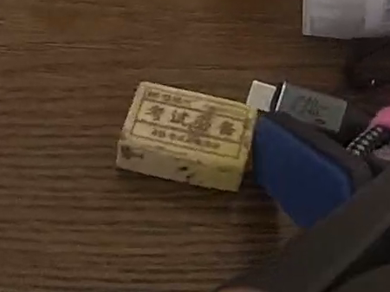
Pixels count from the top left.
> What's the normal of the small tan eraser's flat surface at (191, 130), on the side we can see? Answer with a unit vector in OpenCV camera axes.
x=0.10, y=-0.58, z=-0.81
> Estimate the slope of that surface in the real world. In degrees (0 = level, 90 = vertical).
2 degrees
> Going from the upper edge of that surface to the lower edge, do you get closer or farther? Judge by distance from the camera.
closer
